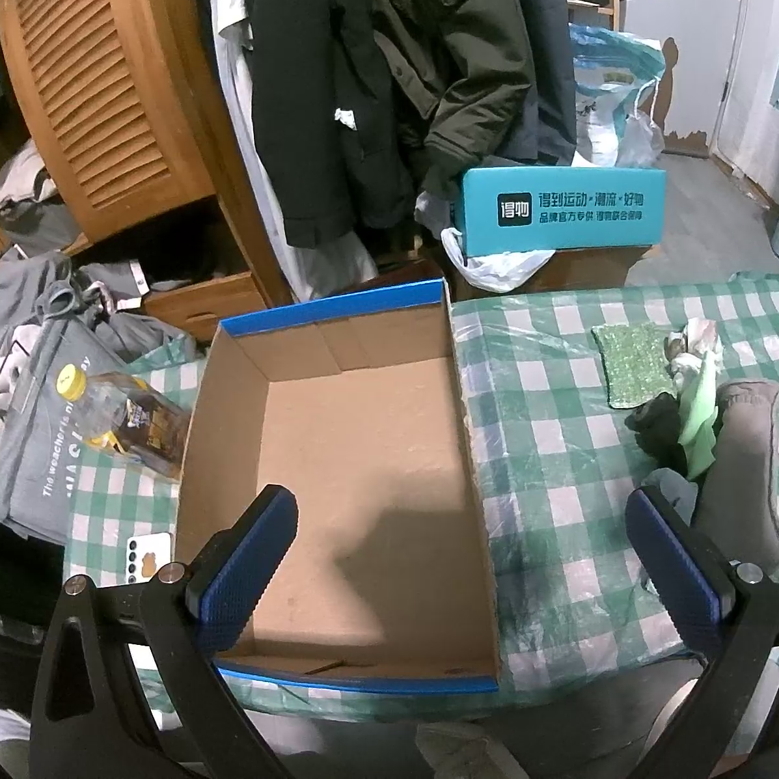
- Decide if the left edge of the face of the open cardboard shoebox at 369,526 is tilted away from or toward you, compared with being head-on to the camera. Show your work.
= Normal (right, down, forward): (-0.21, -0.51, -0.83)
Result: Away.
